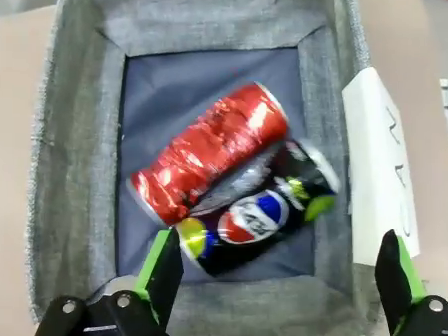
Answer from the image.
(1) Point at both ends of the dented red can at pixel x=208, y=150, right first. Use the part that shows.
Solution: x=274, y=97 and x=143, y=205
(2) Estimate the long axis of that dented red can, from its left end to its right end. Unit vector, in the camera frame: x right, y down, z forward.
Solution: [0.77, -0.64, 0.02]
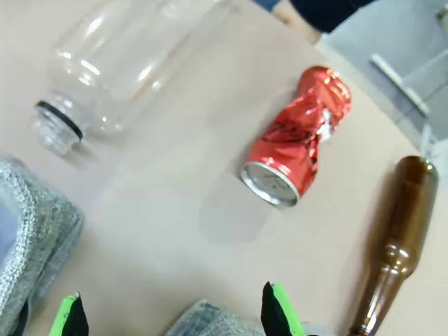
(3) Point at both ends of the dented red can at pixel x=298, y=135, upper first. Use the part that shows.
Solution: x=335, y=71 and x=260, y=197
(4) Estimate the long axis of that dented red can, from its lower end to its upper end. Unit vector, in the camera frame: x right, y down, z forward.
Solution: [0.54, -0.76, 0.36]
